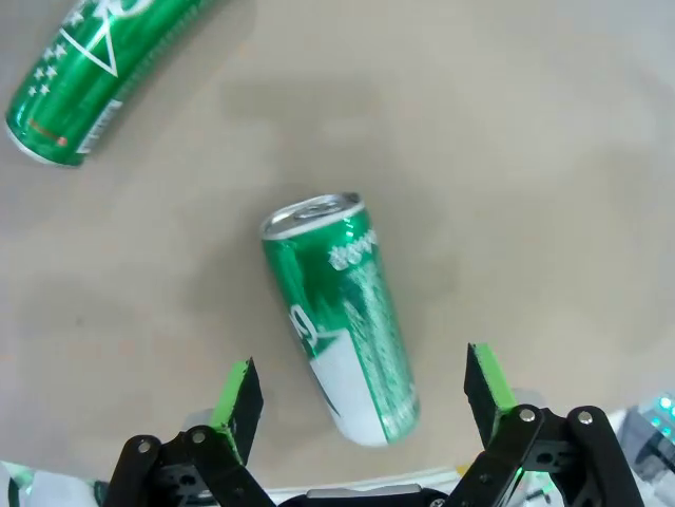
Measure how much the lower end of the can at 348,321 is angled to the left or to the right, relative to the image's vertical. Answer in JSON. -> {"direction": "right", "degrees": 17}
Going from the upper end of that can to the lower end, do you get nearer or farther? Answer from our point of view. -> farther
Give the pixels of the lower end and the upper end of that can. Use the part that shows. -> 387,444 and 311,198
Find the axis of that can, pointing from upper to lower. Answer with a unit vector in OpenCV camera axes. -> x=0.27, y=0.91, z=0.32
